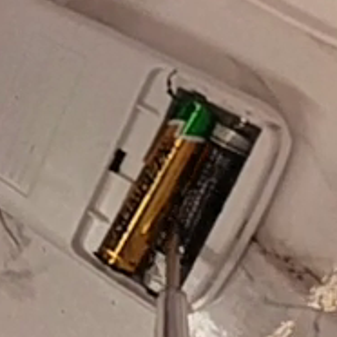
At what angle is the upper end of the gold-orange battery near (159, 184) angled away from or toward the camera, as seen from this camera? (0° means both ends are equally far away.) toward by 7°
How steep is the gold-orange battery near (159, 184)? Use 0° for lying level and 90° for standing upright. 4°
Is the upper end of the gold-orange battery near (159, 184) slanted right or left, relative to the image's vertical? right
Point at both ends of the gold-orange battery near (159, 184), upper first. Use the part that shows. (202, 98) and (115, 269)
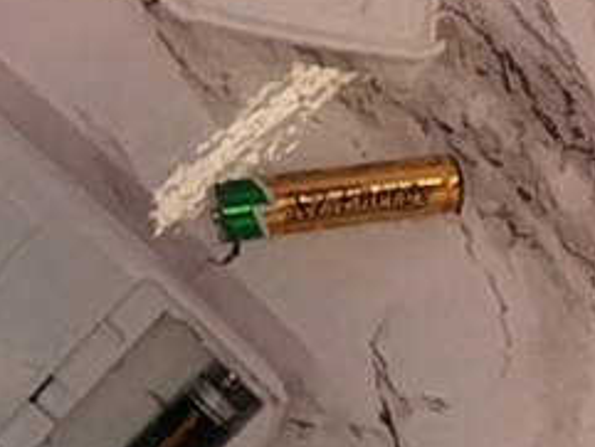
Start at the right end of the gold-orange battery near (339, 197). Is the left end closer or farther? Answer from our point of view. closer
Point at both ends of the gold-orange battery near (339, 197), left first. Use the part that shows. (214, 210) and (464, 187)
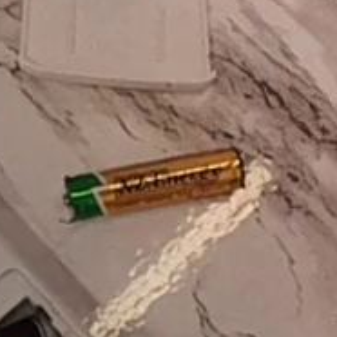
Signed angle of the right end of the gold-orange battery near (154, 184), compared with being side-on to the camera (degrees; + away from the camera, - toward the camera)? 15
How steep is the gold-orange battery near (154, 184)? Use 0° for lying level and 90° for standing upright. 0°
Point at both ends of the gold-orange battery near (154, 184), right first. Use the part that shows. (243, 168) and (66, 202)
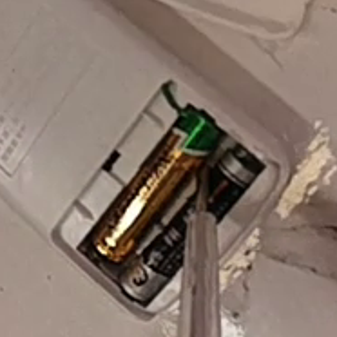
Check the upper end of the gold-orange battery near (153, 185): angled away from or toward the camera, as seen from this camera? toward
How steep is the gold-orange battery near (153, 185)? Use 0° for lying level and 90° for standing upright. 0°
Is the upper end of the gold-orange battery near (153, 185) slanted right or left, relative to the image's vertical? right
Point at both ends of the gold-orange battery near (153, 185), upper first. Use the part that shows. (208, 116) and (98, 253)
